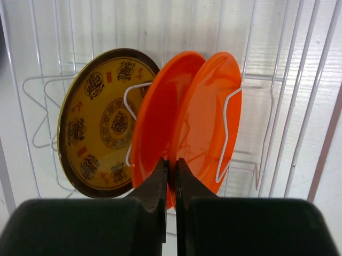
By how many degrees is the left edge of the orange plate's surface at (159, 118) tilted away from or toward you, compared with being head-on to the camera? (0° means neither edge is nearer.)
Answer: toward me by 50°
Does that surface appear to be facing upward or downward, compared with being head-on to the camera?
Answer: downward
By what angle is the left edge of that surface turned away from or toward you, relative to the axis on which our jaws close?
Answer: toward me by 52°
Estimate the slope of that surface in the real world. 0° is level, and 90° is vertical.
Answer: 66°
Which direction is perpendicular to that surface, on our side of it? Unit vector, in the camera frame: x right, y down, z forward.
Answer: x=0.79, y=0.18, z=-0.59
